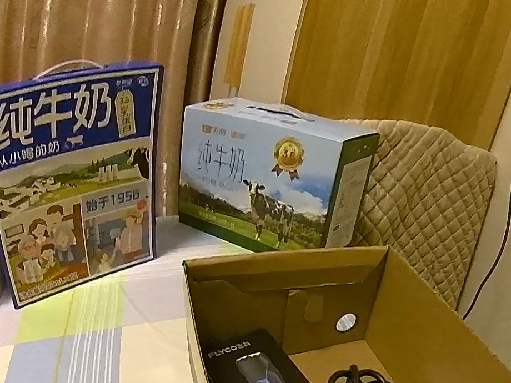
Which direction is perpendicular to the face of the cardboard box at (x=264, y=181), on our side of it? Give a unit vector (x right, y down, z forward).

x=-0.59, y=0.22, z=-0.78

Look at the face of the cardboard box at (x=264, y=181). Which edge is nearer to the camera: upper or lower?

The upper edge.

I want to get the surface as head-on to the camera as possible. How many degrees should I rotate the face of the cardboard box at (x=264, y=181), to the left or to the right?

Turn it 36 degrees to the right.

